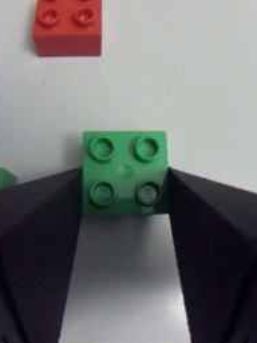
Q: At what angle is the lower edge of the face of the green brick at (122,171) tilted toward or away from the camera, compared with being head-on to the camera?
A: toward by 9 degrees
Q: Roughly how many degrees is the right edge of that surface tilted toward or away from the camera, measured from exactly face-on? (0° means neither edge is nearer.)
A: toward by 1 degree
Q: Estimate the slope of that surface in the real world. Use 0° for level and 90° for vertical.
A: 5 degrees
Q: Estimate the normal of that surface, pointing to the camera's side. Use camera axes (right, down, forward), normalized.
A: (0.00, -0.16, -0.99)
